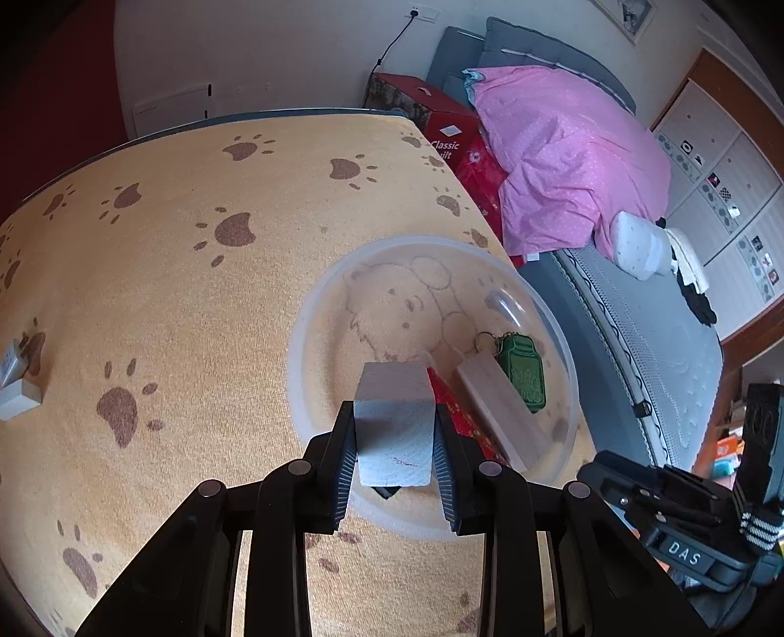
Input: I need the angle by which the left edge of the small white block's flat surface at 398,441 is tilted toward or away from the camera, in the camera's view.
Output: Away from the camera by 2 degrees.
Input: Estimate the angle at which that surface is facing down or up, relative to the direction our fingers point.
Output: Down by 2 degrees.
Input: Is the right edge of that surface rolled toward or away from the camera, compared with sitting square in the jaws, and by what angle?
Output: Toward the camera by 3 degrees.
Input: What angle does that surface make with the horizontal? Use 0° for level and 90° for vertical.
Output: 46 degrees.
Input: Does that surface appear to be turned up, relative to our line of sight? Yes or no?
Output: No.
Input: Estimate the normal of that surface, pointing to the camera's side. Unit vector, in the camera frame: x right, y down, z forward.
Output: x=-0.04, y=0.26, z=-0.97
